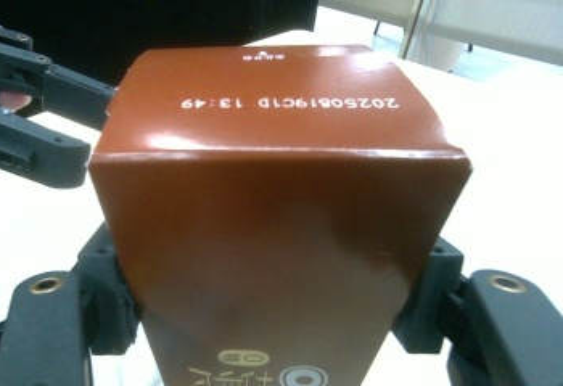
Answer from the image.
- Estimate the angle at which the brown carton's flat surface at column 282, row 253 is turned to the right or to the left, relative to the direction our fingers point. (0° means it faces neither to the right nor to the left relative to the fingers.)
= To the left by 1°.
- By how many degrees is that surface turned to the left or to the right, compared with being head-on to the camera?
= To the right by 9°.
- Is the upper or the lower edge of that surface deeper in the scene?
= The lower edge.
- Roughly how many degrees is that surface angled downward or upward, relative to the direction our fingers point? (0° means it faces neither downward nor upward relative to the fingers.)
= Downward by 20°.
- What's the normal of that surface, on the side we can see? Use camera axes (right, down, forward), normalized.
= (0.11, 0.62, -0.78)
